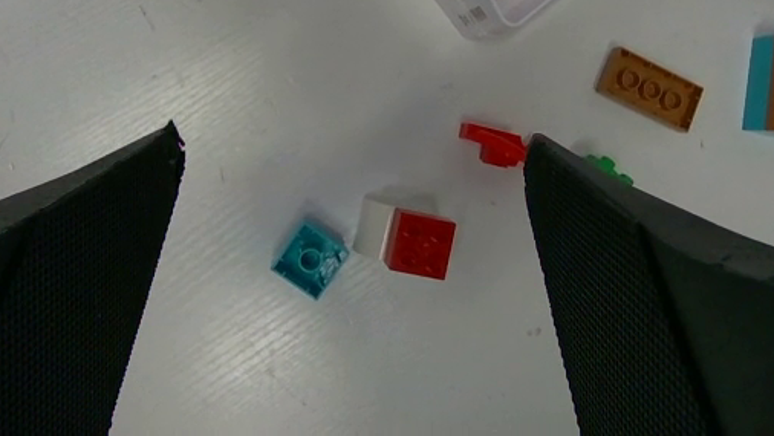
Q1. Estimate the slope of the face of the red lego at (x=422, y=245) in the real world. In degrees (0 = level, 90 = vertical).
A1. 6°

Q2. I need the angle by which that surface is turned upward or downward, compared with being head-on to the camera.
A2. Downward by 6°

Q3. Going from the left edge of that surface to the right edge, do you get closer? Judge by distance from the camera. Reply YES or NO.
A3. NO

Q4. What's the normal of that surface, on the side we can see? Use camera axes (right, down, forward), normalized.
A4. [0.19, 0.06, -0.98]

